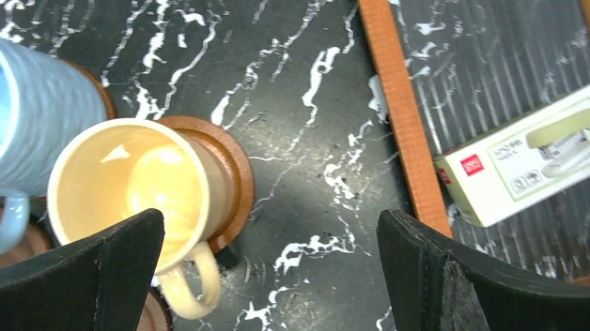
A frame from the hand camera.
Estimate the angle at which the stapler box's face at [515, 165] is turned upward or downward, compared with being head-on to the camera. Up by 4 degrees
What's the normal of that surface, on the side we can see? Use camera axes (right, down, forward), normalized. (-0.08, -0.07, -0.99)
